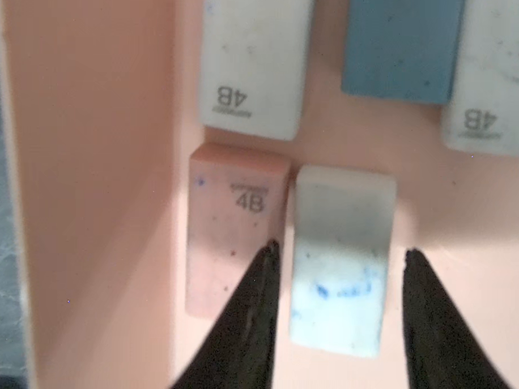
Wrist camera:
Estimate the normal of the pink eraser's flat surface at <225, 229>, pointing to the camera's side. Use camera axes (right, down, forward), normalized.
[-0.27, 0.50, -0.82]
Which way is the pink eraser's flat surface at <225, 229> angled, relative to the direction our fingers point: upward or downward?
Upward.
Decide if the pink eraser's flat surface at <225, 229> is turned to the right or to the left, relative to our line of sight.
To the left.
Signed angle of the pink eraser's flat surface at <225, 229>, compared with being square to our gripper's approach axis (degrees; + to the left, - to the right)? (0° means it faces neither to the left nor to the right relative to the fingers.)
4
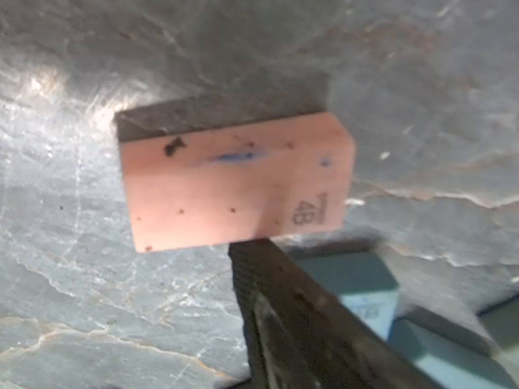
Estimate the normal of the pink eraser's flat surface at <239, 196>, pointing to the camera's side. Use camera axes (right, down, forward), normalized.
[0.33, 0.70, -0.63]
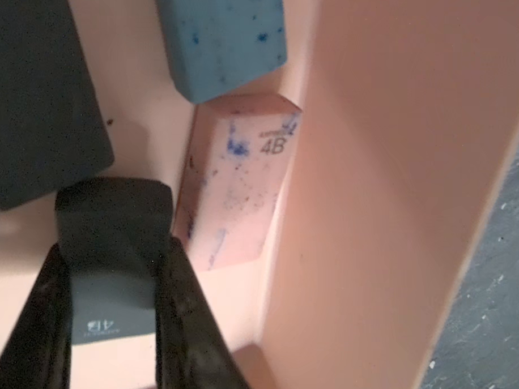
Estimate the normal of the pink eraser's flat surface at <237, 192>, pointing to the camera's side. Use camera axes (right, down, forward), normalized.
[0.52, 0.63, -0.58]
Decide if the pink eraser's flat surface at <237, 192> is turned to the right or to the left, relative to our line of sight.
To the right.
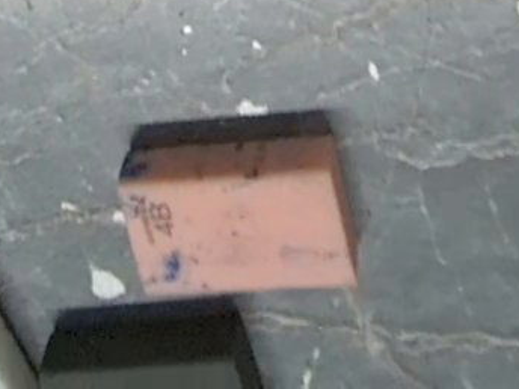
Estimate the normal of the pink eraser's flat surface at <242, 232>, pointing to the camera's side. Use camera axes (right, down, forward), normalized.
[-0.15, 0.70, -0.69]
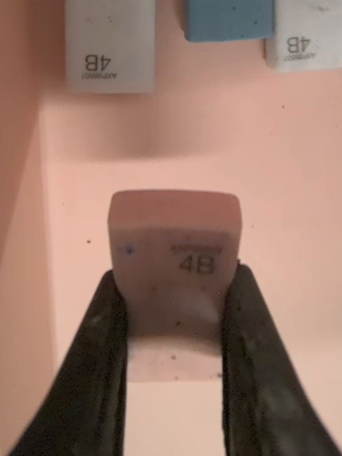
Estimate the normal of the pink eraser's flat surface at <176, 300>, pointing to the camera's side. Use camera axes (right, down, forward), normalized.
[-0.04, 0.64, -0.77]
